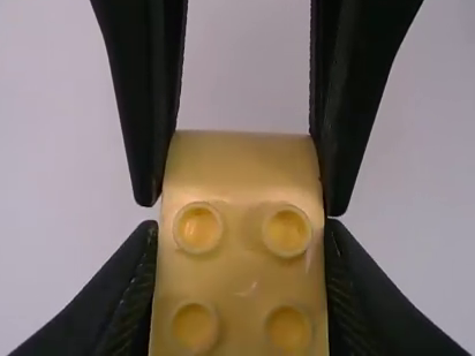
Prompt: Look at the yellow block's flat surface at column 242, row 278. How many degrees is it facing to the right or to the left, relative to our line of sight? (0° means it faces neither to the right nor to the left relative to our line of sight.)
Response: 0 deg.

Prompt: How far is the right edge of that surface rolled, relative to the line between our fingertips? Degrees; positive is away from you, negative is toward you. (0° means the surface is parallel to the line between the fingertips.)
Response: -1

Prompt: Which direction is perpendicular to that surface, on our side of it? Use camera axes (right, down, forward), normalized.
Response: [-0.01, -0.16, -0.99]

